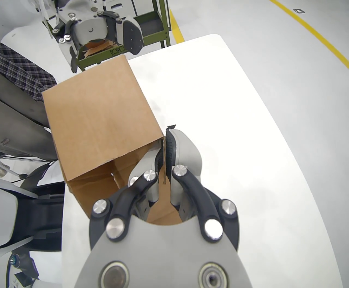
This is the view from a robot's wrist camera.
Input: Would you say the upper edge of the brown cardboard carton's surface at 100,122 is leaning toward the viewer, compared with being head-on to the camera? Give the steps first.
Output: Normal (right, down, forward): [0.03, -0.12, -0.99]
Result: no
